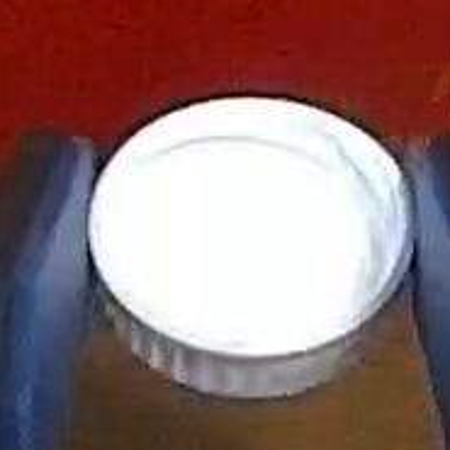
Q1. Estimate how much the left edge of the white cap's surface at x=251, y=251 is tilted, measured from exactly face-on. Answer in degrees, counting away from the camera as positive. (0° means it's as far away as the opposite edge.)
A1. -2

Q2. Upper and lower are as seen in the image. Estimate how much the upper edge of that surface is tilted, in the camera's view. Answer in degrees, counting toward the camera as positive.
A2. -33

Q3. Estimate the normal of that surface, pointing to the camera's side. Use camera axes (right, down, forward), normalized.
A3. x=0.02, y=-0.55, z=-0.83

